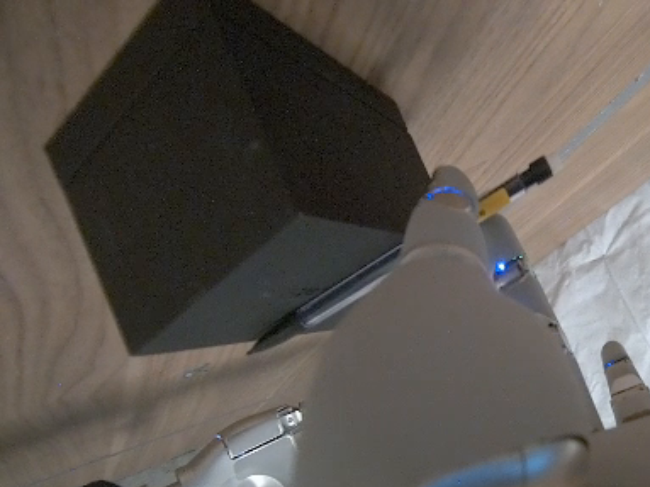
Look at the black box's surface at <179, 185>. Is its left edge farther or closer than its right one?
Farther
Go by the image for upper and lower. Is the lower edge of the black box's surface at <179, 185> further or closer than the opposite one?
Closer
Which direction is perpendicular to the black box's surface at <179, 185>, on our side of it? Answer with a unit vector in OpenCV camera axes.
[-0.71, -0.08, -0.70]
